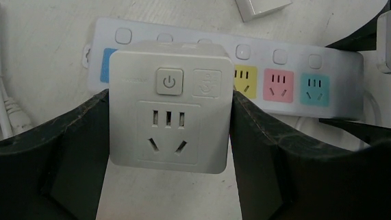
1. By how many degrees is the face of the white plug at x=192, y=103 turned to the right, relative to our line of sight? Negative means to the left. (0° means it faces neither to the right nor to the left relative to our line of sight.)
-2
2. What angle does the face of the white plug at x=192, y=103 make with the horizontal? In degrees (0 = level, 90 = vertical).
17°
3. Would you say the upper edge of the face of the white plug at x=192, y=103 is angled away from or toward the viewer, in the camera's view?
Toward
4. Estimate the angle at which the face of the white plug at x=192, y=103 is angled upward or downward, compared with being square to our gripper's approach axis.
Up by 45°
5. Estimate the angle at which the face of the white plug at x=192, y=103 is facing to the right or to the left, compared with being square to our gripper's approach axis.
Left by 6°
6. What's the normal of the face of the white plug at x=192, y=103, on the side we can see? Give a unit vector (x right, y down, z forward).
x=-0.03, y=0.26, z=-0.97
